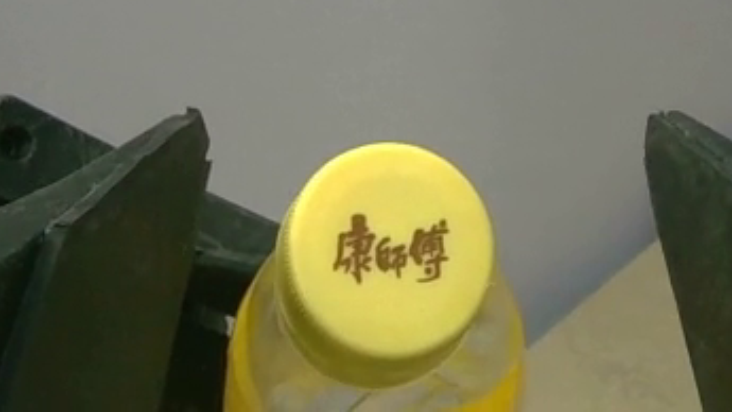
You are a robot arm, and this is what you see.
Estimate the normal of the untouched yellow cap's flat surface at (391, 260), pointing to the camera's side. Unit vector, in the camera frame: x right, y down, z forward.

[-0.23, -0.25, -0.94]

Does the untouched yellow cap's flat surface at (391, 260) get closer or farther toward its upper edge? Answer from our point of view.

farther

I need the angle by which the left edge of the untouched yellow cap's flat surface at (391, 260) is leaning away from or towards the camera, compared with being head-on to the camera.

12° away from the camera

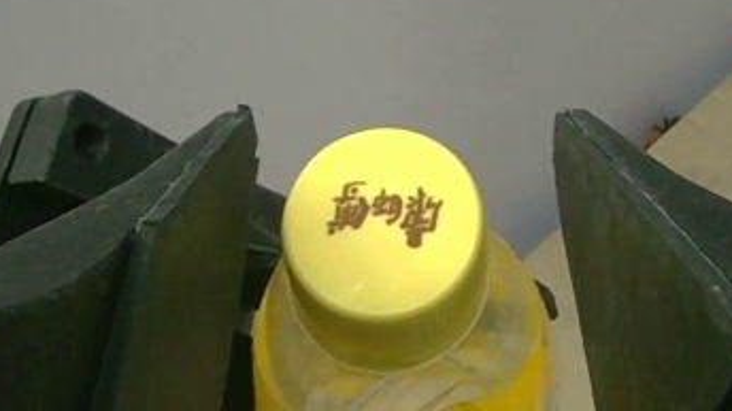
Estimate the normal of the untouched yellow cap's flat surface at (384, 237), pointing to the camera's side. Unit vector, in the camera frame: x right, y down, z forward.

[-0.10, -0.49, -0.87]

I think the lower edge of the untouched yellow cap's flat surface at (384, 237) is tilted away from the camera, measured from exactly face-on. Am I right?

no

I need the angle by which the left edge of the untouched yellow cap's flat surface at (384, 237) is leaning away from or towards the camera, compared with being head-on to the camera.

6° away from the camera

